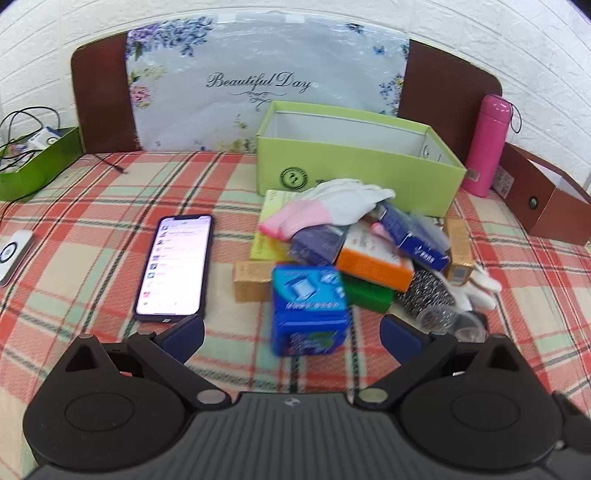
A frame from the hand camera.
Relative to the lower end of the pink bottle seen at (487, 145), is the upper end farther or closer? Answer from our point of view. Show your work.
Ends: upper (498, 95); lower (472, 193)
Axis, lower to upper (right, down, forward): x=0.04, y=-0.80, z=-0.60
Result: closer
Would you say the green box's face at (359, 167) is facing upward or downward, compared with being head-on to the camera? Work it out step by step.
Normal (right, down, forward): x=-0.06, y=0.71, z=-0.70
Result: down
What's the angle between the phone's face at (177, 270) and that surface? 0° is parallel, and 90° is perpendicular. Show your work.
Normal (right, down, forward): x=0.07, y=-0.71, z=-0.70
Other normal: x=-0.06, y=0.71, z=-0.70
Result: 89°
